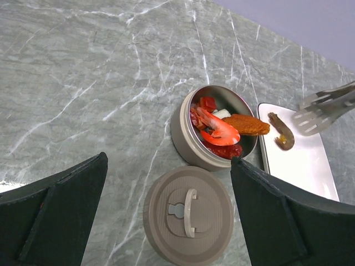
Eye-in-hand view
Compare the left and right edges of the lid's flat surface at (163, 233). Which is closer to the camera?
Left
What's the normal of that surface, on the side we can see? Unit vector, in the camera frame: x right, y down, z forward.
(0.42, -0.35, -0.84)
